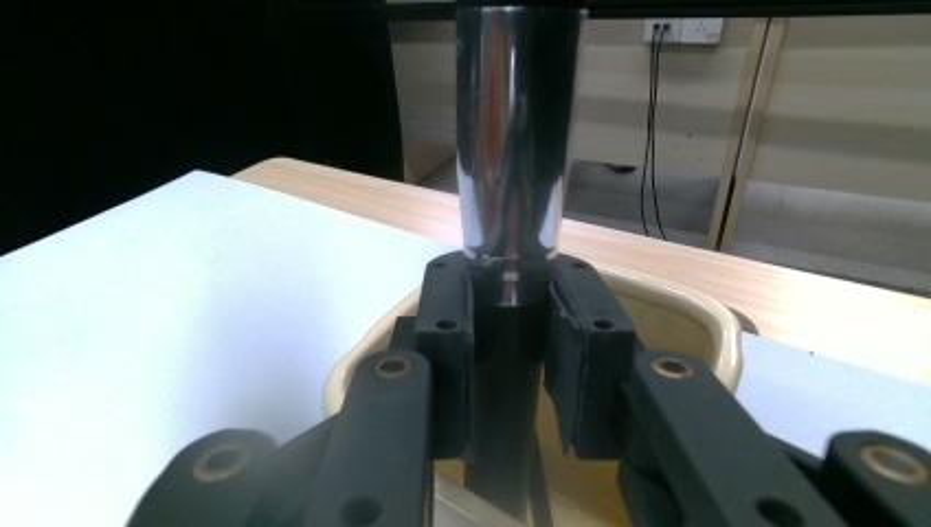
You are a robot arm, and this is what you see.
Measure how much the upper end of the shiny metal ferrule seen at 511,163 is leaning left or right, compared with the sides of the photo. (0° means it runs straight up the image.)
Right by 1 deg
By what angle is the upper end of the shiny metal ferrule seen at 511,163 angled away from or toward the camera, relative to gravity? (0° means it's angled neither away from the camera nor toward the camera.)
Away by 11 deg
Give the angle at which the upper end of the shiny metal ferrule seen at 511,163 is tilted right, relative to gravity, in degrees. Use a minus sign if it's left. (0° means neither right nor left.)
4
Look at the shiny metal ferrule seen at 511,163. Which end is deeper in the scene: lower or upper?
Lower
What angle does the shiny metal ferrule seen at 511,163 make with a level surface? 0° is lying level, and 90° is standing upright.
78 deg
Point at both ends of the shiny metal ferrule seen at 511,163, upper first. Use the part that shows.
515,6 and 508,304
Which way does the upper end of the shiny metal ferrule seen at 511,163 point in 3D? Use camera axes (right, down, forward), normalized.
x=-0.02, y=-0.91, z=-0.42
